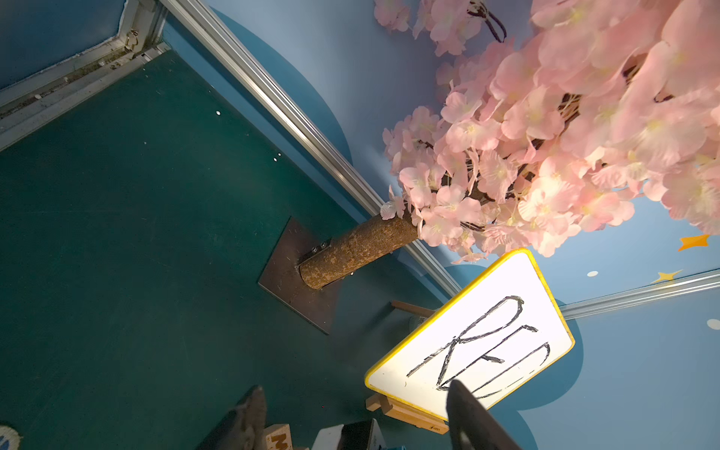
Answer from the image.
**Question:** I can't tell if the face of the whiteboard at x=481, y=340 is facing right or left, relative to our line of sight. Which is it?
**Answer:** Right

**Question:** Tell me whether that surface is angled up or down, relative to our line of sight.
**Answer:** Down

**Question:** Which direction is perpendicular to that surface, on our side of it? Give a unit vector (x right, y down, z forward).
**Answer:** x=0.27, y=0.46, z=-0.85

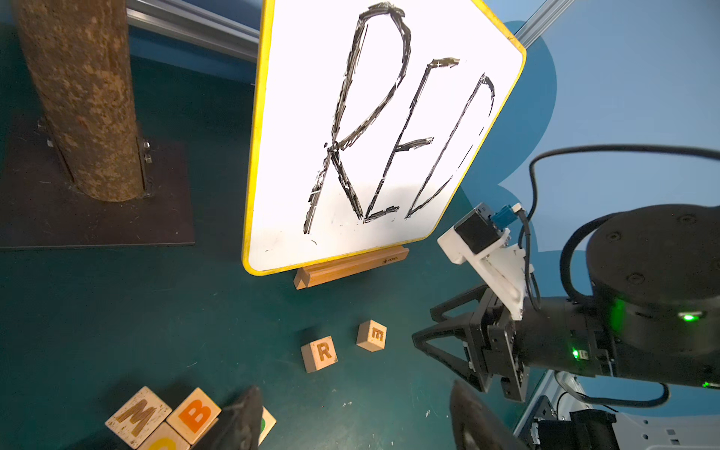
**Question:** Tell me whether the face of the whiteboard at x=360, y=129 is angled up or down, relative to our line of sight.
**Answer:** Down

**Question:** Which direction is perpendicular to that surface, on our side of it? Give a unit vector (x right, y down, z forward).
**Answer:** x=0.59, y=0.57, z=-0.57

